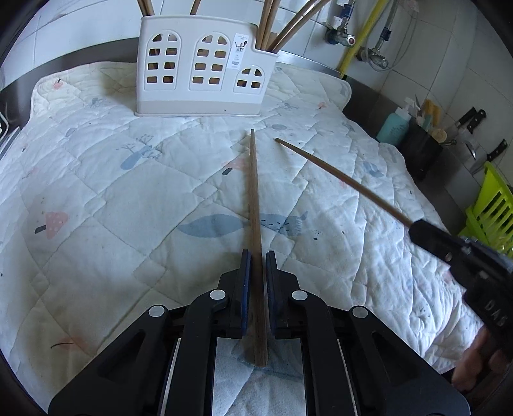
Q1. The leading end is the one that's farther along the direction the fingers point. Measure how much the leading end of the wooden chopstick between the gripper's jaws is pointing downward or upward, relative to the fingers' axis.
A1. upward by 35 degrees

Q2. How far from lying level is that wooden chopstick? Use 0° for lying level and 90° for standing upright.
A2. 1 degree

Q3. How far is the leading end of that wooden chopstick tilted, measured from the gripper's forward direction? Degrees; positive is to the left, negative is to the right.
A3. 2

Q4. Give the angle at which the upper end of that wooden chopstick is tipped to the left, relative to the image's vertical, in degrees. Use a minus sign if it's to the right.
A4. 2

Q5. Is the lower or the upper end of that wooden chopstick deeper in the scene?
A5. the upper end

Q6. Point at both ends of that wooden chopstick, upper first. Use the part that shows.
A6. 252,129 and 261,367

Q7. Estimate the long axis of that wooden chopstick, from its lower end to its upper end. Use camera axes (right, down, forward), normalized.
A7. (-0.03, -0.77, 0.64)

